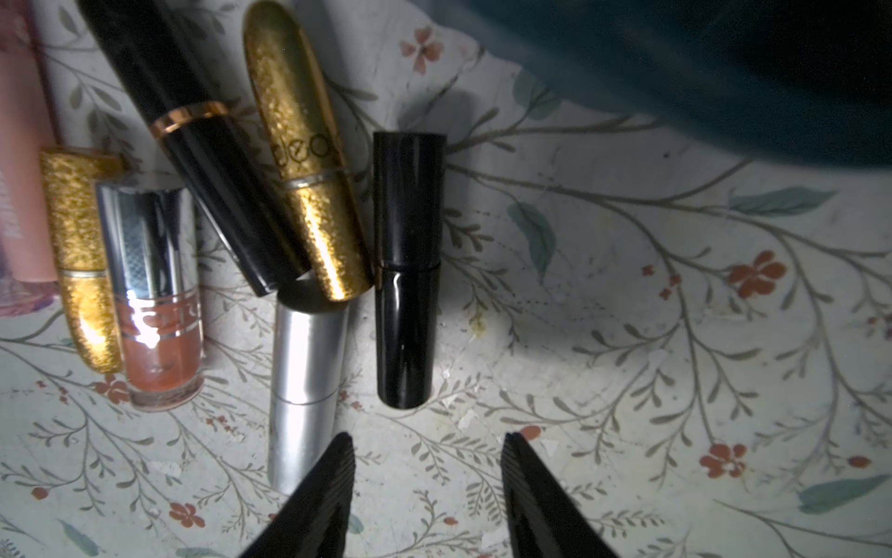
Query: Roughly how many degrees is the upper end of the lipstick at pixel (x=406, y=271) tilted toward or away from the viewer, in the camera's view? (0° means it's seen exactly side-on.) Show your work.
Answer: Ends: upper (x=409, y=132); lower (x=402, y=408)
Axis, lower to upper (right, down, forward): [0.07, -0.93, -0.36]
Result: 23 degrees toward the viewer.
